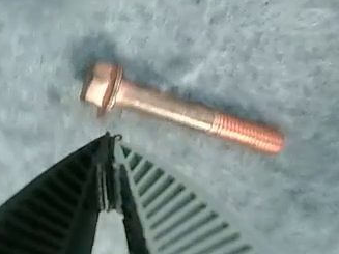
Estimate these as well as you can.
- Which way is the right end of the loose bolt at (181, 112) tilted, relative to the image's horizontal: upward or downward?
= downward
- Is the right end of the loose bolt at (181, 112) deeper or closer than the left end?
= deeper
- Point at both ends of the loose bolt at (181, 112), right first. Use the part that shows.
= (283, 145) and (85, 81)
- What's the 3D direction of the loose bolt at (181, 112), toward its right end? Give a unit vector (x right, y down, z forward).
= [0.93, 0.30, 0.20]
